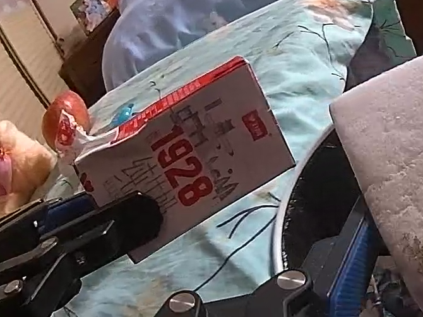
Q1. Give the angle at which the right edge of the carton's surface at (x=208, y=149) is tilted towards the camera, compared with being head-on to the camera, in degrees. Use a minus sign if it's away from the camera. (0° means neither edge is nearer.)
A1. -4

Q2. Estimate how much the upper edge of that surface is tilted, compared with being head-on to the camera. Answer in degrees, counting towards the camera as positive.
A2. 13

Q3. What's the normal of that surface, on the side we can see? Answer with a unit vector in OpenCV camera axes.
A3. [0.08, 0.24, -0.97]

